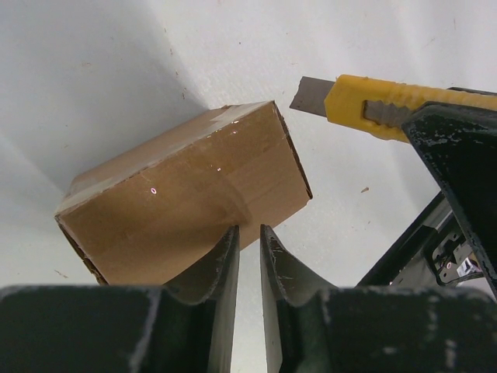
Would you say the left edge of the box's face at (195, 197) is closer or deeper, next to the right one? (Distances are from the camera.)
Closer

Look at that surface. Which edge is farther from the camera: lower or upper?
Lower

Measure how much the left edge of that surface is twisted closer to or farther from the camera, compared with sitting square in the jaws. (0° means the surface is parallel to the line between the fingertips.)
26° closer

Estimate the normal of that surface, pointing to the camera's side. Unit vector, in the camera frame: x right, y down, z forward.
[0.42, 0.16, -0.89]

